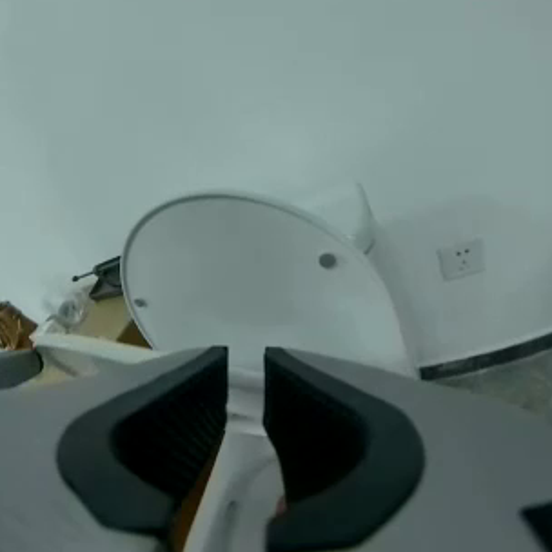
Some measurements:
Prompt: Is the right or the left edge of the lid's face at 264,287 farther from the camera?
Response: left

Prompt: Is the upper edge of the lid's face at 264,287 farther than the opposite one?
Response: no

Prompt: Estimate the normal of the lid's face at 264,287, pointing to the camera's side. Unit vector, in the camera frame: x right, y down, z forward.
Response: x=-0.25, y=0.59, z=-0.76

